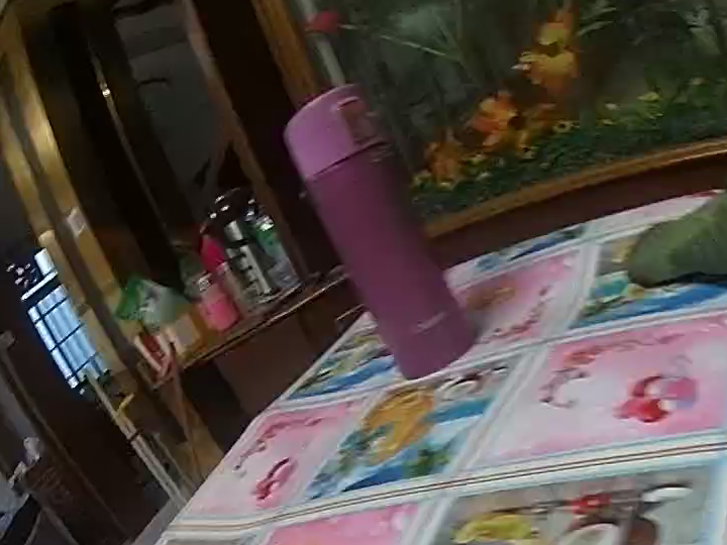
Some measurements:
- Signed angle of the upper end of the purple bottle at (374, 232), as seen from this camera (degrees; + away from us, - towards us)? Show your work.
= Ends: upper (319, 95); lower (436, 370)
Axis, lower to upper (right, down, forward): (-0.44, -0.88, -0.16)
Result: -7
